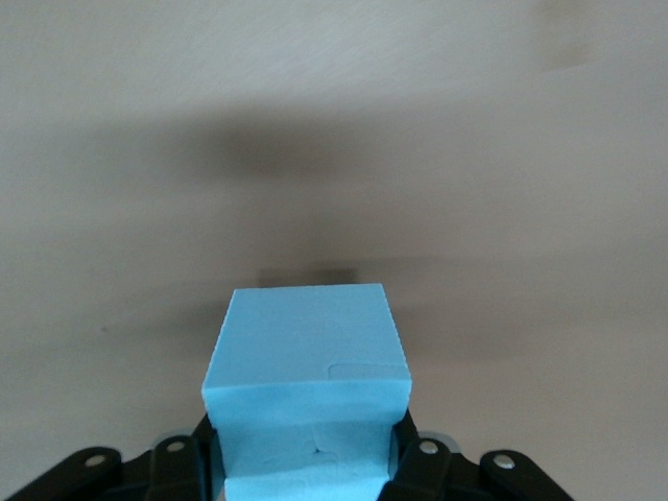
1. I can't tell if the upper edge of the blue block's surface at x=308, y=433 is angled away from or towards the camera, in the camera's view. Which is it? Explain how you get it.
Normal (right, down, forward): [0.08, 0.41, -0.91]
Result: Towards the camera.
